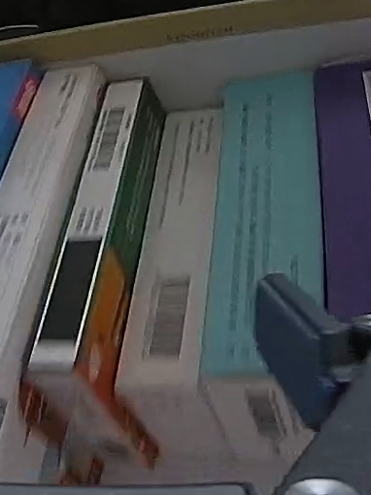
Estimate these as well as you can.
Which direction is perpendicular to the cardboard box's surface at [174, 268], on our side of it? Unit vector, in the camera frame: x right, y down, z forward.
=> [-0.25, -0.60, -0.76]
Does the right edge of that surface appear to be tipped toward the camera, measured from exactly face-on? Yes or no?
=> yes
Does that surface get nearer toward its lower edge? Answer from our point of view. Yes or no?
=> yes
